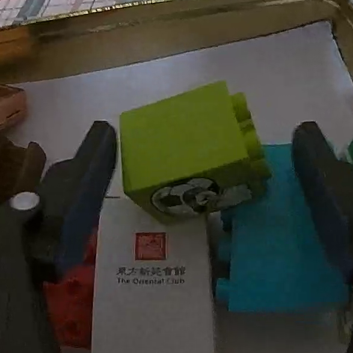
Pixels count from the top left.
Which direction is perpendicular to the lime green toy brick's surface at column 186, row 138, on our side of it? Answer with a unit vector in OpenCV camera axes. (-0.30, -0.39, -0.87)
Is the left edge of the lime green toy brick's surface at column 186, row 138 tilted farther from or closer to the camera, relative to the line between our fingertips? farther from the camera
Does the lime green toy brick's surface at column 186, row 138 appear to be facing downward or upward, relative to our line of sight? upward
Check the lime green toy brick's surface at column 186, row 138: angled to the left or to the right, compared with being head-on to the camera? to the left
